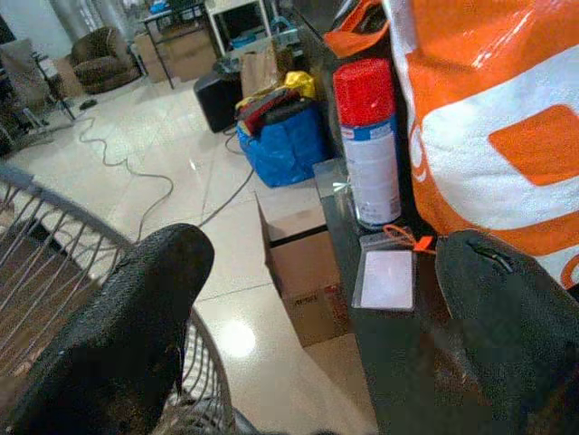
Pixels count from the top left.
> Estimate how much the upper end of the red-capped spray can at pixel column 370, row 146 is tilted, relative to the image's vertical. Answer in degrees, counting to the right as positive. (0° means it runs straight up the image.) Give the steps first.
Ends: upper column 357, row 61; lower column 381, row 226
Result: -8
